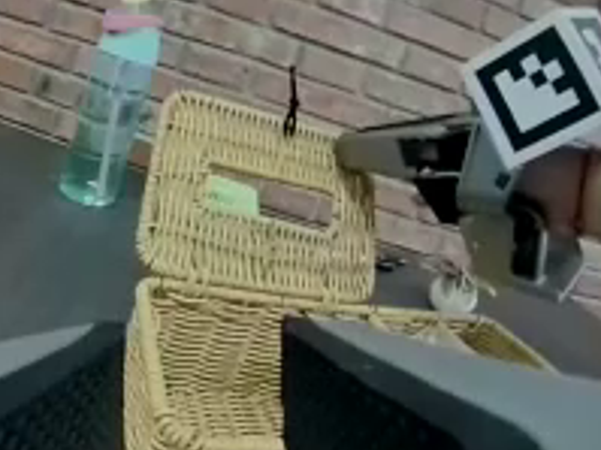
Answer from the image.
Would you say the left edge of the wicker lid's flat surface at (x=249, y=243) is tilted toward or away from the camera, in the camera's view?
toward
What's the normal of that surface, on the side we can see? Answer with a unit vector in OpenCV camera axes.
[0.42, -0.09, -0.90]
